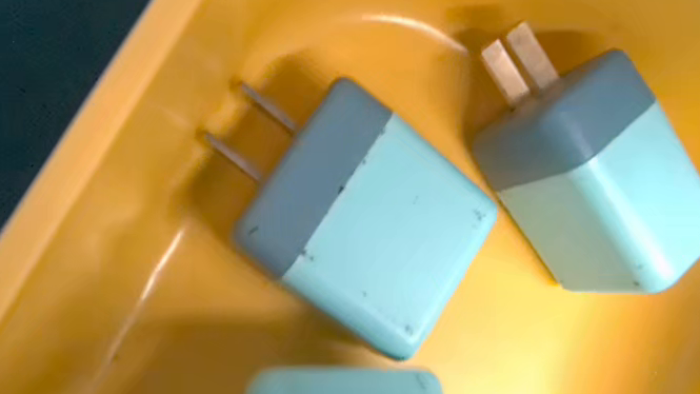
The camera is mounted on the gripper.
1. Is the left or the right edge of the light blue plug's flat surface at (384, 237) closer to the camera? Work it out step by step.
Normal (right, down, forward): x=0.28, y=-0.06, z=-0.96
Result: Left
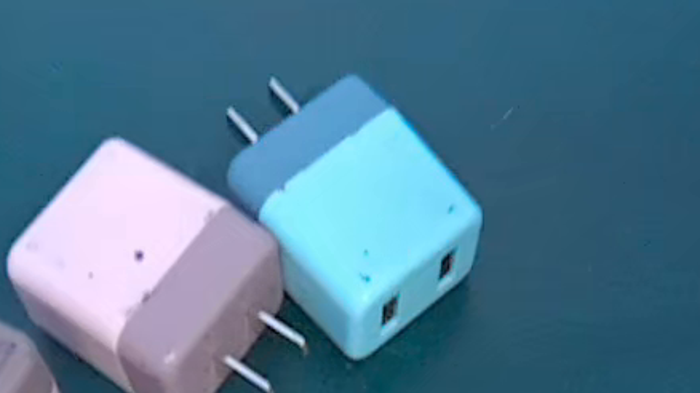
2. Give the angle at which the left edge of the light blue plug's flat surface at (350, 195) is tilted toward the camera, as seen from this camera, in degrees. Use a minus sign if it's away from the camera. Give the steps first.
Normal (right, down, forward): x=0.03, y=-0.55, z=-0.83
Result: 2
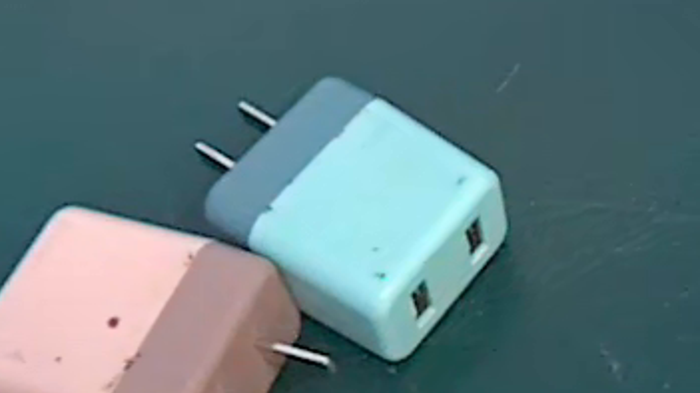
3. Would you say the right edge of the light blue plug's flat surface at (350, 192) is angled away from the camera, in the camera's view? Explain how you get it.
Normal (right, down, forward): x=-0.21, y=-0.55, z=-0.81
Result: No
